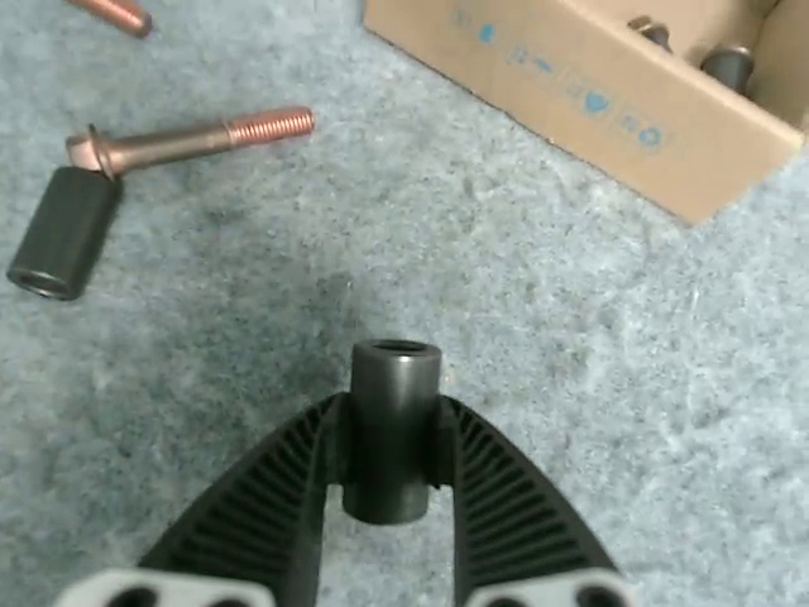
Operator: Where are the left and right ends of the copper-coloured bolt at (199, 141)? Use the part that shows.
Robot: (72, 165) and (314, 119)
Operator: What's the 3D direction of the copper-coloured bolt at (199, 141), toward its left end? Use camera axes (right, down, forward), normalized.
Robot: [-0.84, 0.32, -0.43]
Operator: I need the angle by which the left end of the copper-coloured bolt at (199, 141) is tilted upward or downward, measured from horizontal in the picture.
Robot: 11° down
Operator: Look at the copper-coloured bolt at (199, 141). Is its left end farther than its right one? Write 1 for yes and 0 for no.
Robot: 0
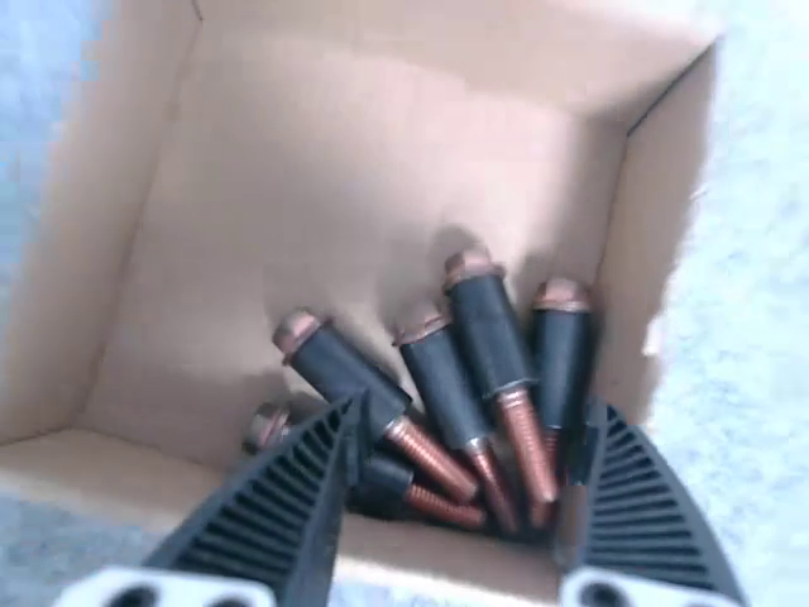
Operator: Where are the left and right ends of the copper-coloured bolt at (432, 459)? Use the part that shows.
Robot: (391, 423) and (474, 496)
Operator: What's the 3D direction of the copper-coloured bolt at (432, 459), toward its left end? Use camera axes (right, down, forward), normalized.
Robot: [-0.75, -0.67, 0.00]
